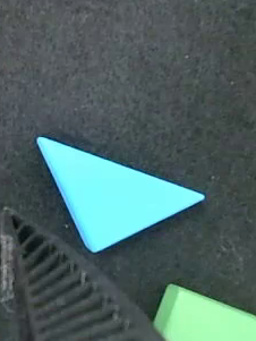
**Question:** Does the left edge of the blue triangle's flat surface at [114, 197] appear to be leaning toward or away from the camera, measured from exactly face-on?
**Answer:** toward the camera

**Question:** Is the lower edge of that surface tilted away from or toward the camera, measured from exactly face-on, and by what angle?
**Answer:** away from the camera by 5°

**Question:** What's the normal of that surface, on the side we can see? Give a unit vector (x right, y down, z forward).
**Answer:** x=0.33, y=0.03, z=-0.94

